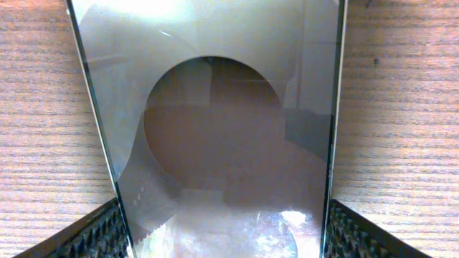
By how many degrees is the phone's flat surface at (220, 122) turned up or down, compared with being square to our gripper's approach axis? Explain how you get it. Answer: Normal (right, down, forward): [-0.02, 0.32, -0.95]
Fingers: [0.01, -0.44, 0.90]
Result: Up by 8 deg.
